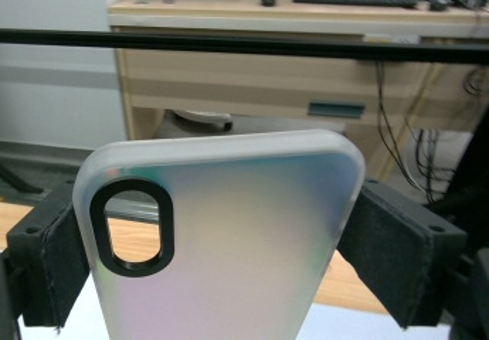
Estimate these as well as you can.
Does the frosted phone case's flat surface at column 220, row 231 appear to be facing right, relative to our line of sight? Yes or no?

yes

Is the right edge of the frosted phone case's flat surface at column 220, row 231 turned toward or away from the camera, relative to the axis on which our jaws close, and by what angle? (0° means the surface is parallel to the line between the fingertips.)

away by 7 degrees

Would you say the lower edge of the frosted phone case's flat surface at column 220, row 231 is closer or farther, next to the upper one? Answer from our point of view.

farther

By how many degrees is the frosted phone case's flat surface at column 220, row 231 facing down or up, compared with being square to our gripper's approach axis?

down by 13 degrees

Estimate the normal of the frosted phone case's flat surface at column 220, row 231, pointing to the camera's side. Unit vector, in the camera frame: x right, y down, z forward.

(0.27, 0.51, -0.82)

